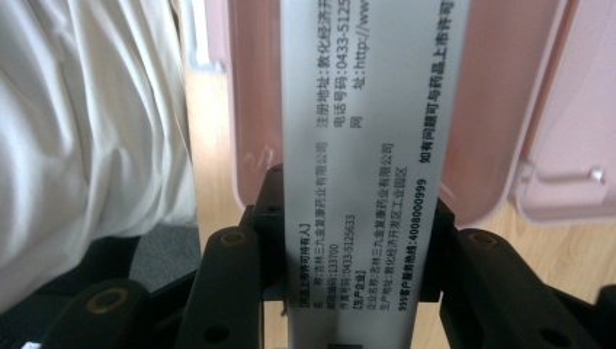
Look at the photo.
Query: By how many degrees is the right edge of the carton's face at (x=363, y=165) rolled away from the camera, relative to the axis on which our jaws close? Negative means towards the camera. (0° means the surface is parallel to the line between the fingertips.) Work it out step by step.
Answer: Normal (right, down, forward): [-0.05, 0.37, -0.93]
Line between the fingertips: [1.00, 0.01, 0.01]
Result: -3
